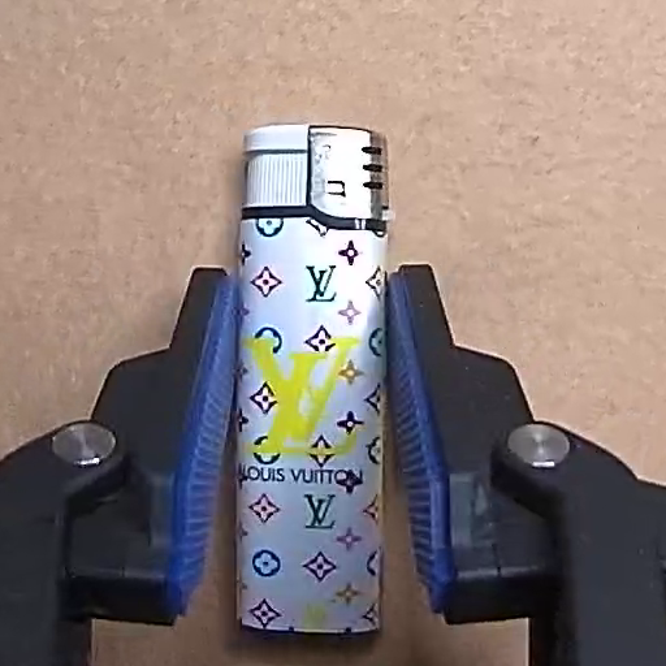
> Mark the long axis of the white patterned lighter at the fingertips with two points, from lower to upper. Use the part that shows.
305,637 and 316,124
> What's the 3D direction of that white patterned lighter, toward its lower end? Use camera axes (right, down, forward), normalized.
(-0.01, 1.00, 0.00)
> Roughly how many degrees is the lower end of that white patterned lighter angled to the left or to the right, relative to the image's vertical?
left by 1 degree
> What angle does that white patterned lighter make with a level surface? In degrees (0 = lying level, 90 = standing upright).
0 degrees
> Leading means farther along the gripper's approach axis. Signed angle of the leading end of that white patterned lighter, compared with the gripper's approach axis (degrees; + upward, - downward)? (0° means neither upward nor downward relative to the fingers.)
57
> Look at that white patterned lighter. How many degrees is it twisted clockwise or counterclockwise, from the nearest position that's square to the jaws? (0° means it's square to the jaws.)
CW by 1 degree
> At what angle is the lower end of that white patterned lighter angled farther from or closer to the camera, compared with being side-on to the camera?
farther by 4 degrees
